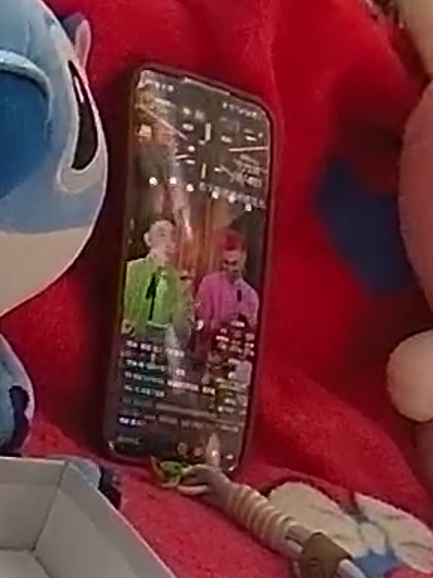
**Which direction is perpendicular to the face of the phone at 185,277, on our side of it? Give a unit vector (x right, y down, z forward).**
x=0.57, y=0.02, z=-0.82

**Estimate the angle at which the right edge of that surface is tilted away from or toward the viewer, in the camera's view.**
33° away from the viewer

